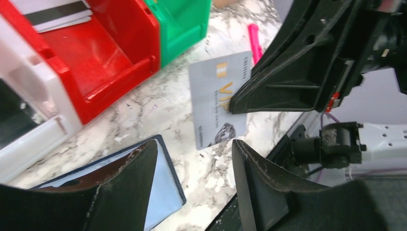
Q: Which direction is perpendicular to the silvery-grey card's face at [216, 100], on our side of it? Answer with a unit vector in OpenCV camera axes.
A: (0.38, 0.51, -0.77)
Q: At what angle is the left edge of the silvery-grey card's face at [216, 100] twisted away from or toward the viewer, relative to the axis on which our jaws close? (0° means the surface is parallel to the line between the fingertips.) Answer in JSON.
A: {"direction": "toward", "degrees": 22}
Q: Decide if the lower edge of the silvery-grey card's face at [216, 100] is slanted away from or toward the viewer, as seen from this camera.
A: away
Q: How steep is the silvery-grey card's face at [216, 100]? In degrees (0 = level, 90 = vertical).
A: 45 deg
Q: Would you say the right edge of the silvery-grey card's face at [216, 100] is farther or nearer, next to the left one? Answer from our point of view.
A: farther
